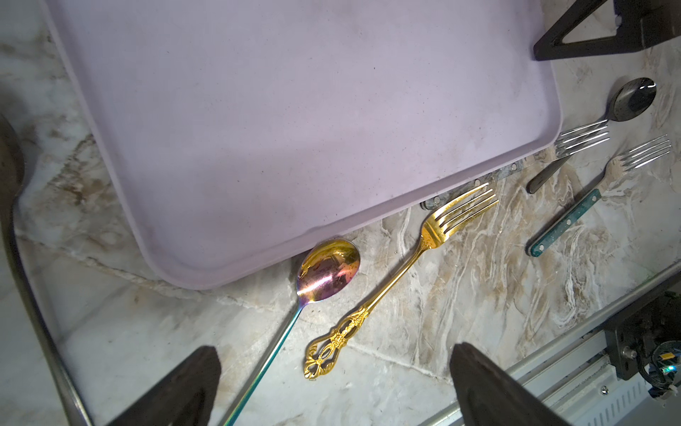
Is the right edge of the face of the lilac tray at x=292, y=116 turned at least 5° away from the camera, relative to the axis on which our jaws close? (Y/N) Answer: Y
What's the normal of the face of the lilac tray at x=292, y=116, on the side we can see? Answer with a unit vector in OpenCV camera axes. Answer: (0.31, -0.01, -0.95)
